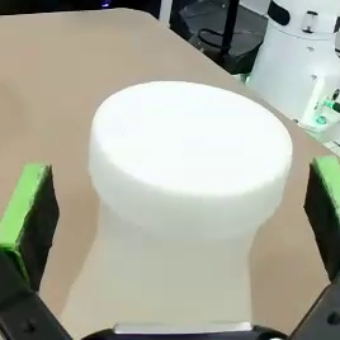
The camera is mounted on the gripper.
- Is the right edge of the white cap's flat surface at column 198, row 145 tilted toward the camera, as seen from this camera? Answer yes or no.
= no
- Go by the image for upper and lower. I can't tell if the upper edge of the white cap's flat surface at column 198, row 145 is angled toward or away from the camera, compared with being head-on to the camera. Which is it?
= away
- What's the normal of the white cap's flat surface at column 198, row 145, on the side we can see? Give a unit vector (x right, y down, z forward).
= (0.11, -0.76, -0.64)
